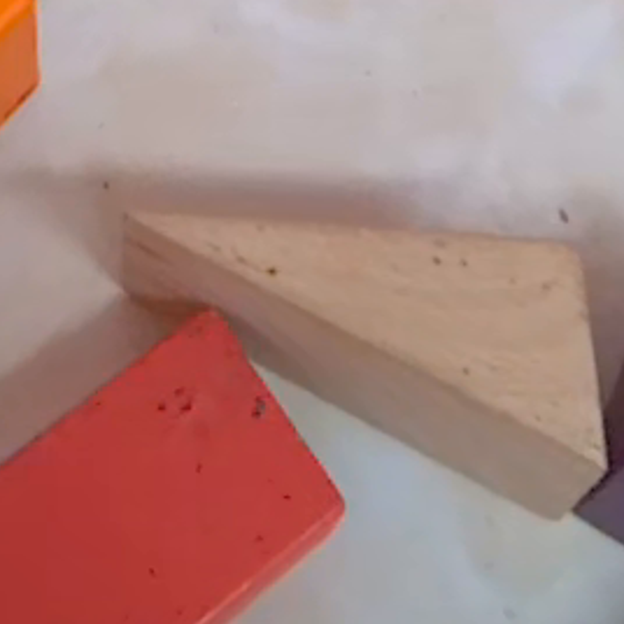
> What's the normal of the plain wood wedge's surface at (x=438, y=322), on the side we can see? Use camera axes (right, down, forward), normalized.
[0.05, -0.23, -0.97]
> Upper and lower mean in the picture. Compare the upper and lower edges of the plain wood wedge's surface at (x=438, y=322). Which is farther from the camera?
The upper edge
